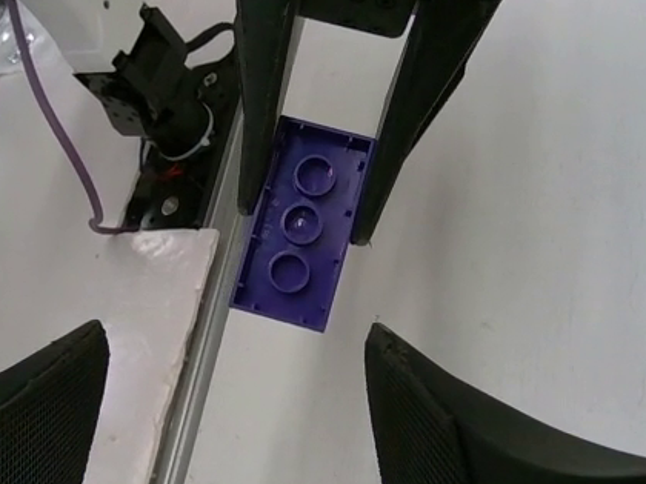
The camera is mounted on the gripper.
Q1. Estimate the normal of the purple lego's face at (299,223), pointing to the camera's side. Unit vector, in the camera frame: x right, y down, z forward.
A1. (0.02, -0.11, -0.99)

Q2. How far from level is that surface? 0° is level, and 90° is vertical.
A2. 34°

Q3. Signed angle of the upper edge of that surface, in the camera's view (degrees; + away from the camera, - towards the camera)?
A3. 8

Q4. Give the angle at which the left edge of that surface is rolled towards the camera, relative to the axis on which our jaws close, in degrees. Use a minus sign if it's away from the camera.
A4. -5

